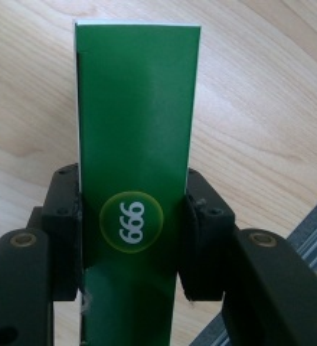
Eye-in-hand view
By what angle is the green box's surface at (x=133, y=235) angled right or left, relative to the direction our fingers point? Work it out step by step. Normal (right, down, forward): (0.19, 0.24, -0.95)
Fingers: (-0.18, -0.31, 0.93)
Result: 0°
